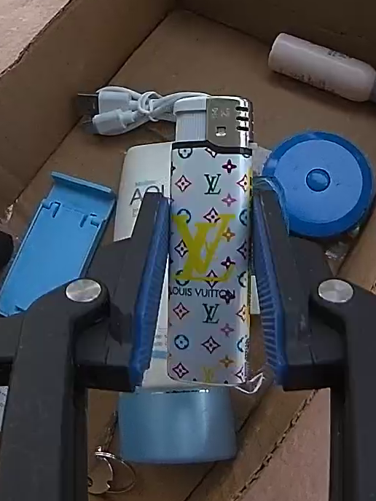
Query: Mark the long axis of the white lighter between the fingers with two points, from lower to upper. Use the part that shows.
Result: (205, 384) and (213, 96)
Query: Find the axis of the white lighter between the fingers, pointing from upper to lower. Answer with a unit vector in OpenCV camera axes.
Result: x=-0.03, y=0.99, z=0.12
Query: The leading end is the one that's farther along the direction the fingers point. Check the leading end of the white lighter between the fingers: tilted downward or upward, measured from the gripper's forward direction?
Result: Upward
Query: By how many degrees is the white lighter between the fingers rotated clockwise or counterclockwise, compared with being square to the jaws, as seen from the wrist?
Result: Clockwise by 2°
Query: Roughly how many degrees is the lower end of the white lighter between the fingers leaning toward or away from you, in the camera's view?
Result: Away from me by 6°
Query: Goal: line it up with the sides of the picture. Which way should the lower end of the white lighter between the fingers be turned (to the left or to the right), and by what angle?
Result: Turn it to the right by 2°
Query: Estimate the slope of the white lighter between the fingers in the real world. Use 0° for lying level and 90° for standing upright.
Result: 19°
